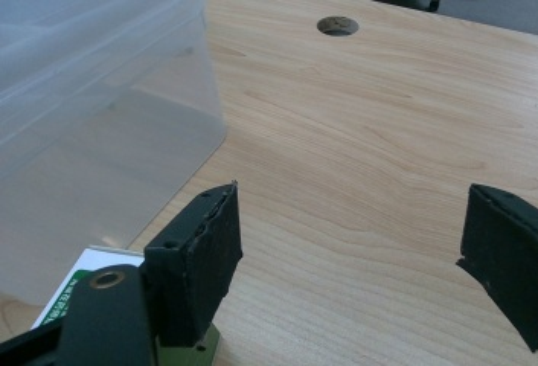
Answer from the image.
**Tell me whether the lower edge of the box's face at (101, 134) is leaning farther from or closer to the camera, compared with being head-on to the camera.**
farther

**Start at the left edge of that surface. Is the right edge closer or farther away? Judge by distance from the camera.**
farther away

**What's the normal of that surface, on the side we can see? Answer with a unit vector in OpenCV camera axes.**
(0.87, 0.37, -0.33)

